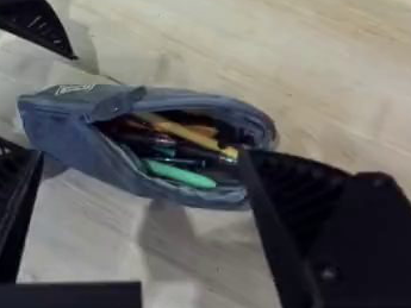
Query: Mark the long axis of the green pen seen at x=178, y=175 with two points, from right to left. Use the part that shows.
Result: x=216, y=186 and x=142, y=163
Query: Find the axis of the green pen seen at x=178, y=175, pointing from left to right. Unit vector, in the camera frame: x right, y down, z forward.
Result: x=0.95, y=0.27, z=-0.15
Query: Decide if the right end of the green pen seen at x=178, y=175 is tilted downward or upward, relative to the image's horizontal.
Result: Down
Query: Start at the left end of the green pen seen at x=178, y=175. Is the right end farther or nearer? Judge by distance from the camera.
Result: Nearer
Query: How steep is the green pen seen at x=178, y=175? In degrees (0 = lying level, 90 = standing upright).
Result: 5 deg
